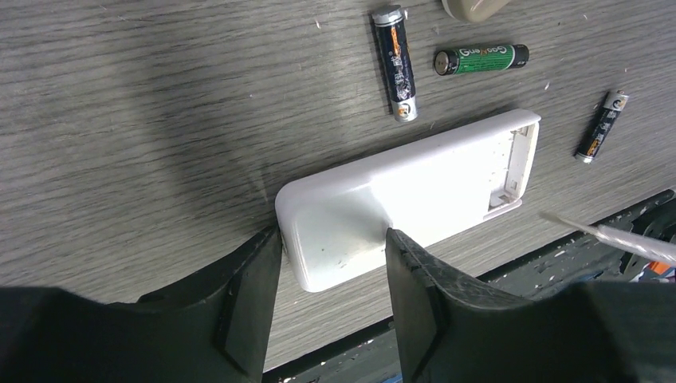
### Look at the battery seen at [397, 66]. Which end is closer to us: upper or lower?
upper

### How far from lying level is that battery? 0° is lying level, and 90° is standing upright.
0 degrees

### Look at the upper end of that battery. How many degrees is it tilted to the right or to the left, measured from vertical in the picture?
9 degrees left

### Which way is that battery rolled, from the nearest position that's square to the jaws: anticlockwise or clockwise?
anticlockwise

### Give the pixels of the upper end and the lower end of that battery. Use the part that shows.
[388, 5] and [405, 121]

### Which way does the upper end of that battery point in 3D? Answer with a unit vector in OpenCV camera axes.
[-0.25, -0.76, -0.60]

